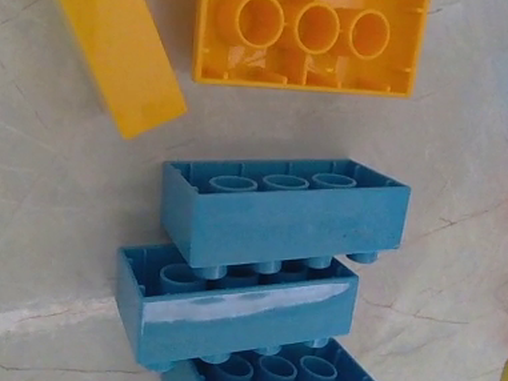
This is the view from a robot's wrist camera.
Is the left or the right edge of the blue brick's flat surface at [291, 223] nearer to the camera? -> The left edge.
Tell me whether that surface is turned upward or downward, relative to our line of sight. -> Downward.
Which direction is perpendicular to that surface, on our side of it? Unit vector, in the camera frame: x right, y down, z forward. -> x=0.38, y=0.29, z=-0.88
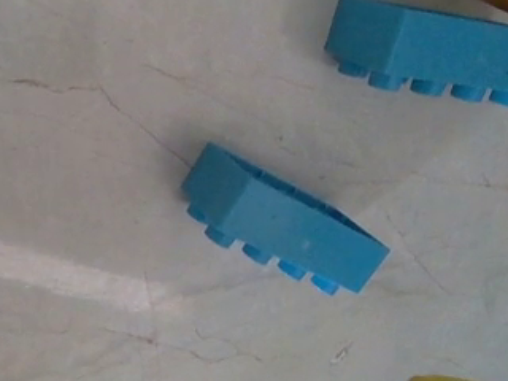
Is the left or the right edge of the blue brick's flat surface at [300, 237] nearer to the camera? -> The left edge.
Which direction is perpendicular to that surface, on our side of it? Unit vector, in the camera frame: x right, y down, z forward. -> x=0.43, y=0.40, z=-0.81
